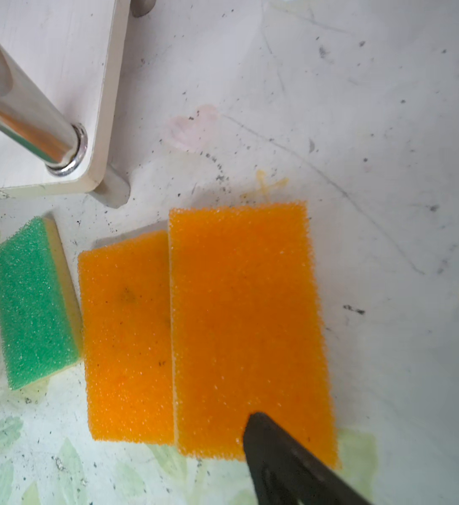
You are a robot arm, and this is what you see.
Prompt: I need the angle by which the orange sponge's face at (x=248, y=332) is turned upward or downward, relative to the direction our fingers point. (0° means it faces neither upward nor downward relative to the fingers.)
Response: Upward by 38°

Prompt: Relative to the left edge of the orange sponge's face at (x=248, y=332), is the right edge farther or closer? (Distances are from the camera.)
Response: Farther

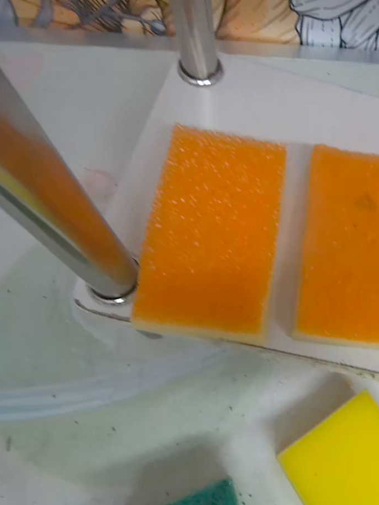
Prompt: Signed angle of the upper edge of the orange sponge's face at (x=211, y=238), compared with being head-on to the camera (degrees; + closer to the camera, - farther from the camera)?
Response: -30

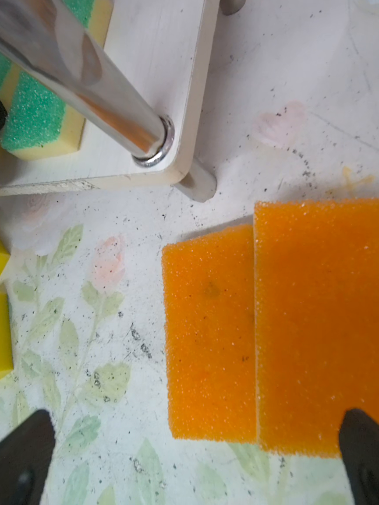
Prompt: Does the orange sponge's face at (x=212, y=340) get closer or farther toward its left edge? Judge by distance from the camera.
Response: Farther

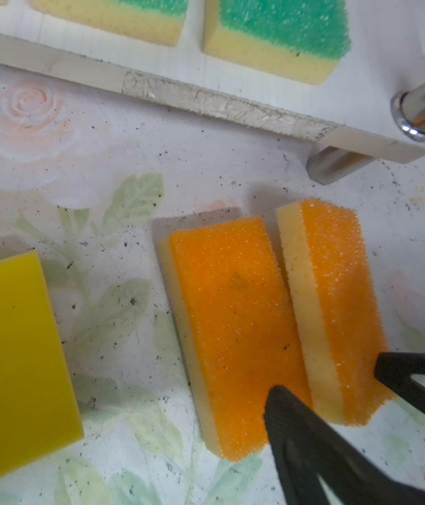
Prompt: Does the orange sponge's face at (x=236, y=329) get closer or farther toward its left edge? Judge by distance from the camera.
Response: Closer

